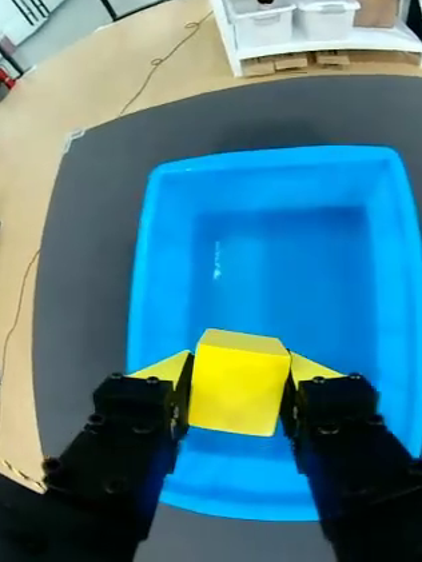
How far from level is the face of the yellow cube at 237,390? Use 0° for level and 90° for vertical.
13°
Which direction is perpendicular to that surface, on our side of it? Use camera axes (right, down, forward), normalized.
(-0.16, 0.00, -0.99)
